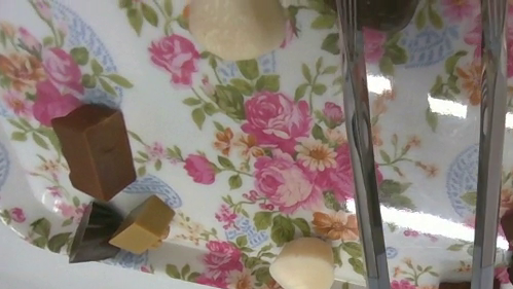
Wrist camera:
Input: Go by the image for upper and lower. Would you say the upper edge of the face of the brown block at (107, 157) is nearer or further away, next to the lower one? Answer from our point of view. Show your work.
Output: Normal (right, down, forward): [0.88, 0.27, -0.38]
Result: Nearer.
